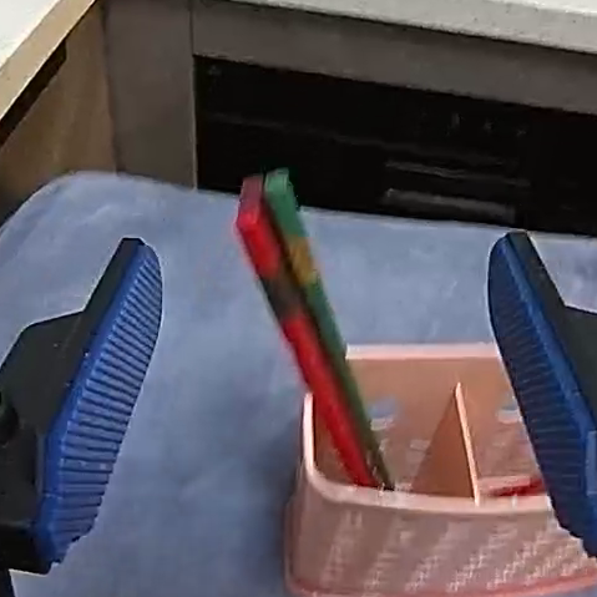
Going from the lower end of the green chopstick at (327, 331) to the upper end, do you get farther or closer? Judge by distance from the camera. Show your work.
Ends: upper (270, 172); lower (388, 489)
Axis, lower to upper (right, down, forward): (-0.27, -0.73, -0.63)
Result: closer
